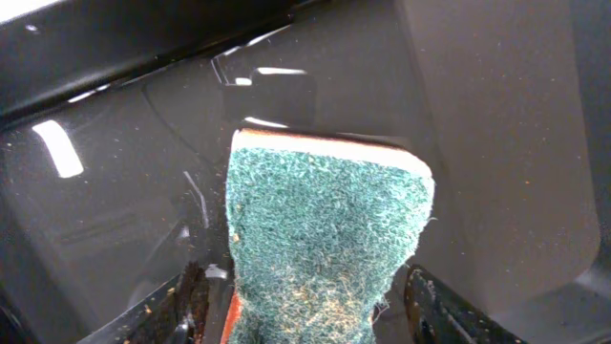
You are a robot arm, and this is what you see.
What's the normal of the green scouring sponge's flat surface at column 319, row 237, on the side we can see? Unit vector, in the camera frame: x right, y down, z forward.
x=0.01, y=0.19, z=-0.98

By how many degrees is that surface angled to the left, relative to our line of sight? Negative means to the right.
-3

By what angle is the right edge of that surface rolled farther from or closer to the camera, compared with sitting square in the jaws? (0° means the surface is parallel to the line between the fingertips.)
1° farther from the camera

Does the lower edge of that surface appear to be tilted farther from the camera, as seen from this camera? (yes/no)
yes

